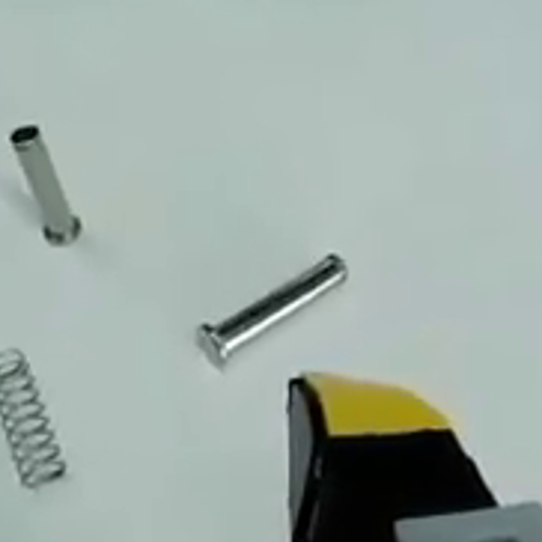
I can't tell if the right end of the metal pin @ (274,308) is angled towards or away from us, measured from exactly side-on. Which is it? away
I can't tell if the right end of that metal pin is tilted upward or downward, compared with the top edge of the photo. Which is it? up
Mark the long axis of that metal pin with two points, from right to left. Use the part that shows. (344,263) and (202,350)
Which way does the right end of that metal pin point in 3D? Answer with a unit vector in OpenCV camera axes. x=0.80, y=-0.46, z=0.39
